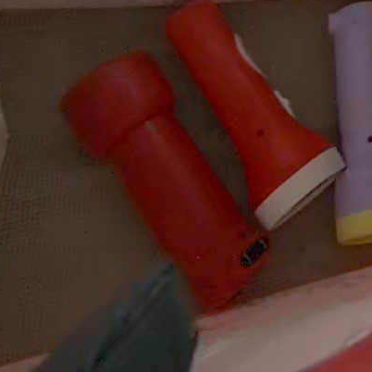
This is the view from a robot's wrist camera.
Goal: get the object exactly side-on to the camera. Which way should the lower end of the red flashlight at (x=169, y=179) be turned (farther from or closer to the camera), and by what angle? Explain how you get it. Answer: Ends: lower (x=242, y=291); upper (x=96, y=68)
Axis, upper to lower (right, down, forward): [0.58, 0.81, -0.12]
Result: Turn it farther from the camera by 8°
